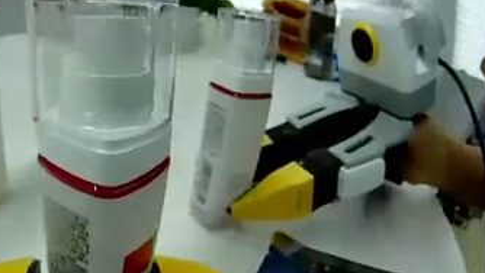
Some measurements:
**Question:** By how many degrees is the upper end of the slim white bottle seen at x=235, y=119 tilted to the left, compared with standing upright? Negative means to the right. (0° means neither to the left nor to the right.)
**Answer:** -2

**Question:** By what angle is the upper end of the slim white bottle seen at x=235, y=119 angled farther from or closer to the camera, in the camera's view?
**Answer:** 21 degrees closer.

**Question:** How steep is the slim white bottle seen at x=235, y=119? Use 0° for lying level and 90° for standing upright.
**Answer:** 88 degrees.

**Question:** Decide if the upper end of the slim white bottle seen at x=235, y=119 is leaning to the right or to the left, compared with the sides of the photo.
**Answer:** Right.

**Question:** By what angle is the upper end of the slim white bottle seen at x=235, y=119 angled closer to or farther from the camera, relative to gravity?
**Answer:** 0 degrees.

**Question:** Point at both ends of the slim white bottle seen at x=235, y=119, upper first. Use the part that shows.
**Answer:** x=253, y=11 and x=205, y=226

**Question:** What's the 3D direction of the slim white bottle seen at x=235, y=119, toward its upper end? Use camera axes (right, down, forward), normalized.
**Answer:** x=0.24, y=-0.90, z=-0.36

